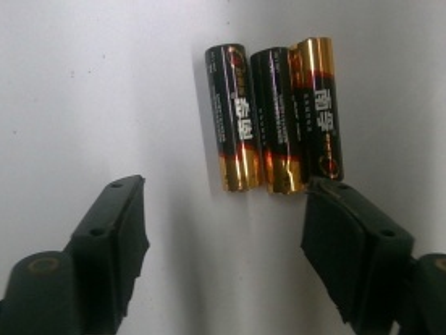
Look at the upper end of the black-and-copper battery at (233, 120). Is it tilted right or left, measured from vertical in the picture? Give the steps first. Ends: upper (222, 45); lower (244, 190)
Result: Left
